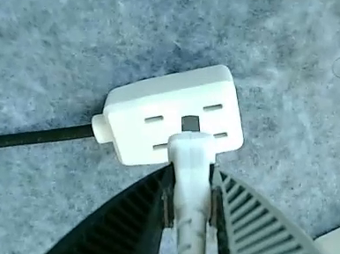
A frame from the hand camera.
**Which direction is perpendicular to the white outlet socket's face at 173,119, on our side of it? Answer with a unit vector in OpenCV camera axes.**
[0.06, 0.46, -0.88]

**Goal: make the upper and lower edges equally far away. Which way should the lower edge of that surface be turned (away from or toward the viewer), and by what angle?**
Turn it toward the viewer by 27 deg

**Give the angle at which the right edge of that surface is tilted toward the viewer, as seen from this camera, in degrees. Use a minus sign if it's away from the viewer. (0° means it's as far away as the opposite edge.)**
-4

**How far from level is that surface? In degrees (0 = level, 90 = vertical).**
6 deg

